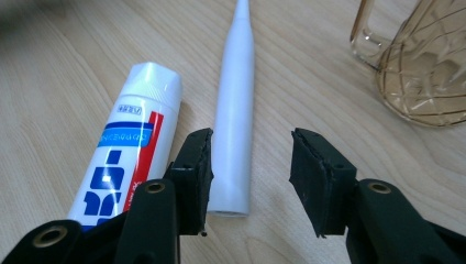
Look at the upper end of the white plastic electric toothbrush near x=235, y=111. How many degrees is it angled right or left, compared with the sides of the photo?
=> 3 deg right
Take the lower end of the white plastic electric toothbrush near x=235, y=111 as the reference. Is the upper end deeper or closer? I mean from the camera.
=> Deeper
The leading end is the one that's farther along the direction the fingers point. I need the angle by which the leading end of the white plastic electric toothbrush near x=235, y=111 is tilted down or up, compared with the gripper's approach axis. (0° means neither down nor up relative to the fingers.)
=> 45 deg up
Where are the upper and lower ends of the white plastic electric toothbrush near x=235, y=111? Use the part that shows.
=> x=242, y=0 and x=229, y=214
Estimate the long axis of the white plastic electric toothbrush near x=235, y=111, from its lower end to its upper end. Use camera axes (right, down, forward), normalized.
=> (0.05, -0.89, 0.45)
